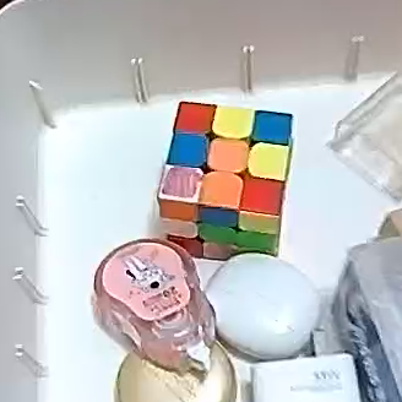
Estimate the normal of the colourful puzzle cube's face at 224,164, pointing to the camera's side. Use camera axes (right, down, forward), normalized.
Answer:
[-0.03, -0.48, -0.88]
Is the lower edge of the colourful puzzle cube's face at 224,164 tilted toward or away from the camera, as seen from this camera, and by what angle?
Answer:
Toward the camera by 32°
